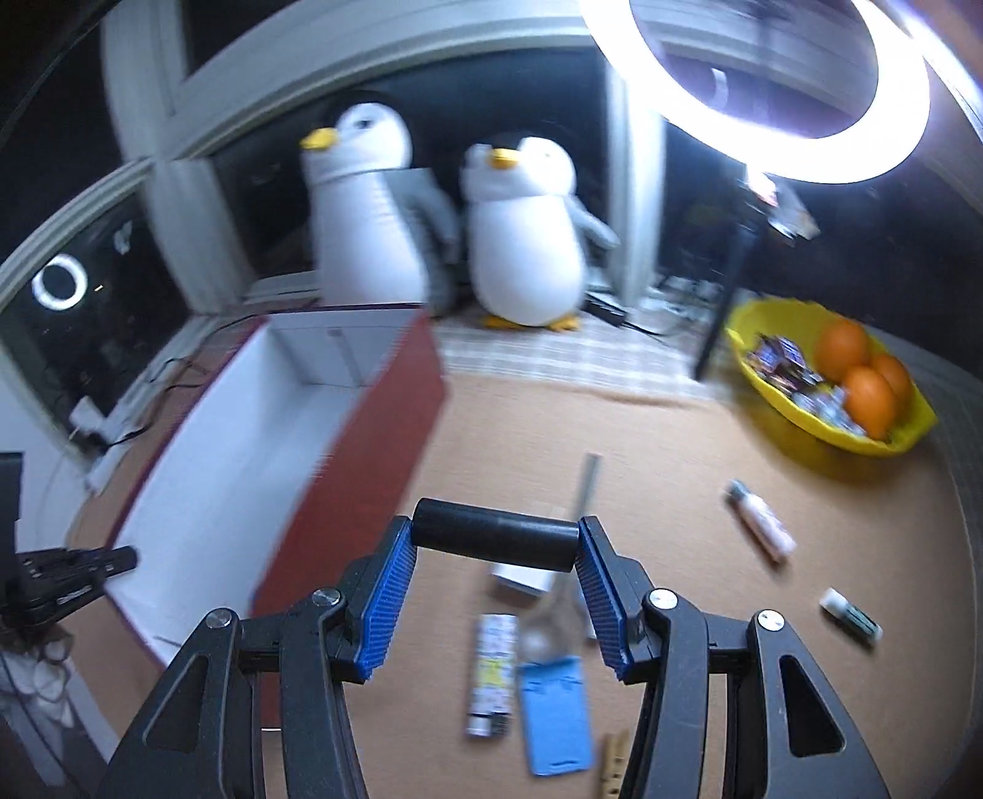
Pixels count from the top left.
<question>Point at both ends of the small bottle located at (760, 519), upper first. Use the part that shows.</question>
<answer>(729, 483) and (788, 556)</answer>
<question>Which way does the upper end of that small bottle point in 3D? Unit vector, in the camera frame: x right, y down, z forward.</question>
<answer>[-0.35, -0.58, 0.74]</answer>
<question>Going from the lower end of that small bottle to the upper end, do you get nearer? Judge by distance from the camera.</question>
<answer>Nope.</answer>
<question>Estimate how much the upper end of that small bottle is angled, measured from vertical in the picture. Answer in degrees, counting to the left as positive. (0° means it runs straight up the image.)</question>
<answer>39</answer>
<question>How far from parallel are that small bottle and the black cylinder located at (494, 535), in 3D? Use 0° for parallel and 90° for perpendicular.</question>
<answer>58°.</answer>
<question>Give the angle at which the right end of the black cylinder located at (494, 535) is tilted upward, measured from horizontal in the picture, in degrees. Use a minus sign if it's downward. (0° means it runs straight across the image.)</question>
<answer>-11</answer>
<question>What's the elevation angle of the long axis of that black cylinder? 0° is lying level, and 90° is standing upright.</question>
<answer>7°.</answer>
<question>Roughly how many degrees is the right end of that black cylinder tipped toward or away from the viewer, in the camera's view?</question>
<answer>4° toward.</answer>
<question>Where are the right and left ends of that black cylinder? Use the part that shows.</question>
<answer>(577, 549) and (412, 518)</answer>
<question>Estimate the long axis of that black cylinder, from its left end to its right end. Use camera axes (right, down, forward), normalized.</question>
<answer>[0.98, 0.15, -0.14]</answer>
